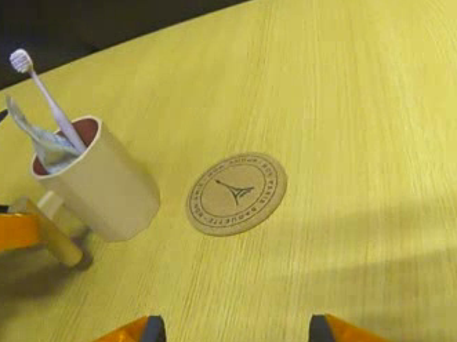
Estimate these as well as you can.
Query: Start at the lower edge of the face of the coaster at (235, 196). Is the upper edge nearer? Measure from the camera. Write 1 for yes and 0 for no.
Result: 0
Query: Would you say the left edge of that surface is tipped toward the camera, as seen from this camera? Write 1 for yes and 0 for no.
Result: 0
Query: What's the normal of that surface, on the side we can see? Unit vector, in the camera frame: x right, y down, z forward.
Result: [-0.43, -0.63, -0.65]
